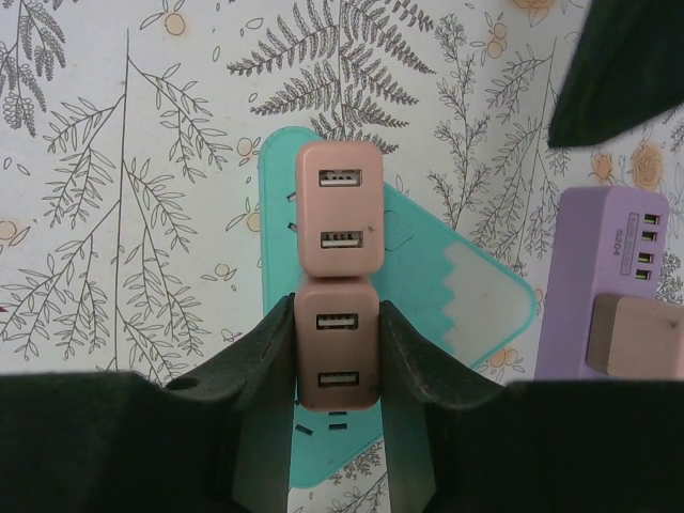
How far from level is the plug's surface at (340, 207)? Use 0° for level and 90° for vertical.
12 deg
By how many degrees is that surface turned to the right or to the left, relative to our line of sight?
6 deg to the right
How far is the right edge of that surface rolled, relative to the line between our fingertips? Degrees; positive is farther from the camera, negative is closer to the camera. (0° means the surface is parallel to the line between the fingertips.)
7
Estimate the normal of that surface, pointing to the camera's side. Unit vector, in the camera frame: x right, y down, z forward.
(0.11, 0.04, -0.99)
